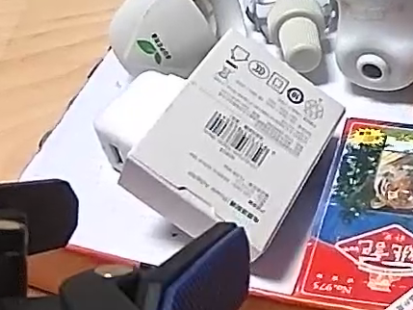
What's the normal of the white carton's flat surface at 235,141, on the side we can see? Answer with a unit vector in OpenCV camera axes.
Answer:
[0.27, -0.43, -0.86]
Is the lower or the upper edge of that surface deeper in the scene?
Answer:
upper
